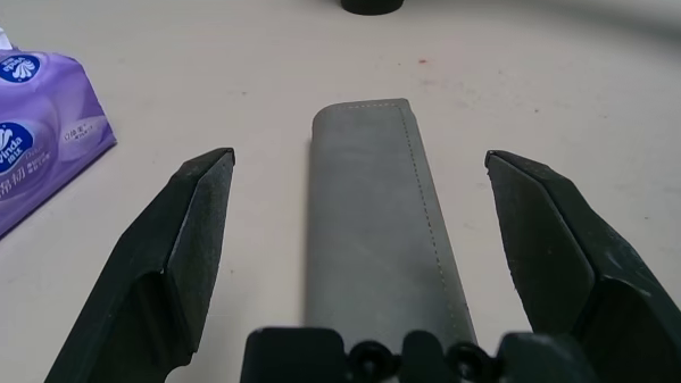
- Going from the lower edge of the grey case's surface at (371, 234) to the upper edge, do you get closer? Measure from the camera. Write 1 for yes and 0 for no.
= 0
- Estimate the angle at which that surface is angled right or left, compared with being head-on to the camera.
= left by 1 deg
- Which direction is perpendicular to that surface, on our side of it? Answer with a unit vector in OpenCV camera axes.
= x=-0.07, y=-0.66, z=-0.75
